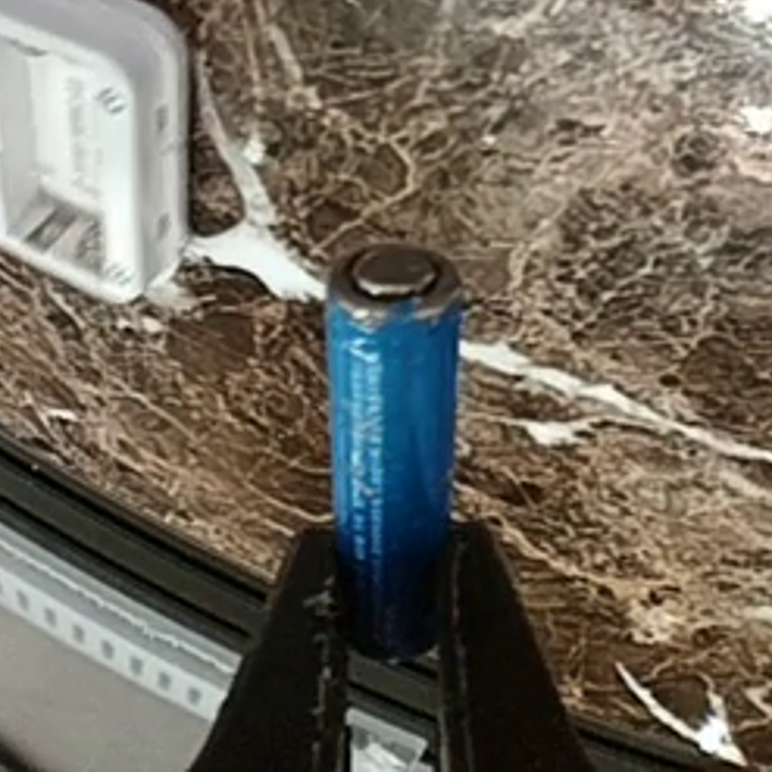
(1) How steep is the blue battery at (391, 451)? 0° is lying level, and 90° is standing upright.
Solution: 12 degrees
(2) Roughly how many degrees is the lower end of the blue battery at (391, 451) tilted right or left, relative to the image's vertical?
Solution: 0 degrees
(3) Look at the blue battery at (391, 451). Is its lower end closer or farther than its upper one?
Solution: Farther
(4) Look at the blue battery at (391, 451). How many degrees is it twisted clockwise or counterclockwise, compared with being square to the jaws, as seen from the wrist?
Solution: Clockwise by 1 degree
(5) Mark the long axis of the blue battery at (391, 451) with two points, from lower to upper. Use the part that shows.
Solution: (390, 657) and (392, 245)
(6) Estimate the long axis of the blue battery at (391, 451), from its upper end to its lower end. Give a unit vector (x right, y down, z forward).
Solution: [0.00, 0.80, 0.60]
